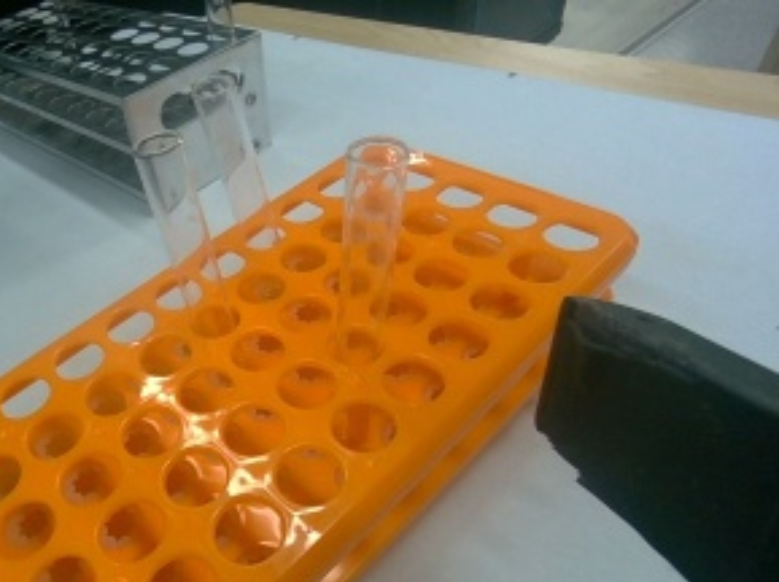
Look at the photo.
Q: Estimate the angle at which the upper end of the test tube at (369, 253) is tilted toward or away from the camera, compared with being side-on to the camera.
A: toward by 41°
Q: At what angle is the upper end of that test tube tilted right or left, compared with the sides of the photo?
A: right by 6°
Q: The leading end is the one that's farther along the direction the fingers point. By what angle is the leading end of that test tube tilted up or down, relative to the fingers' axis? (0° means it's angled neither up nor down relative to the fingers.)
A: down by 62°
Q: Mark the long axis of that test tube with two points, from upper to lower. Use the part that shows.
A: (380, 138) and (357, 363)
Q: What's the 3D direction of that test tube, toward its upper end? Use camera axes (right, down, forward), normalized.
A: (0.09, -0.73, -0.68)
